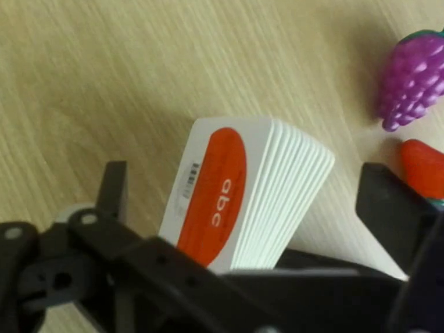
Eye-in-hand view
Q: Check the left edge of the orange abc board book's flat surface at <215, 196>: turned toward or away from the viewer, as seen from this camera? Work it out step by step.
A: Normal (right, down, forward): x=-0.85, y=-0.30, z=-0.43
Result: Away
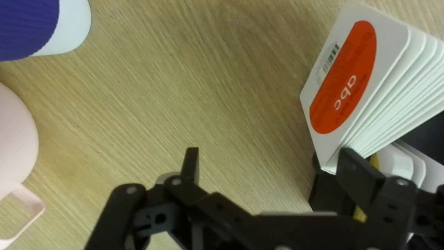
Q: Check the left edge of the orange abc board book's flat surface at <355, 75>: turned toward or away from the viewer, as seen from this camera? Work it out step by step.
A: Normal (right, down, forward): x=-0.97, y=-0.21, z=-0.12
Result: Away
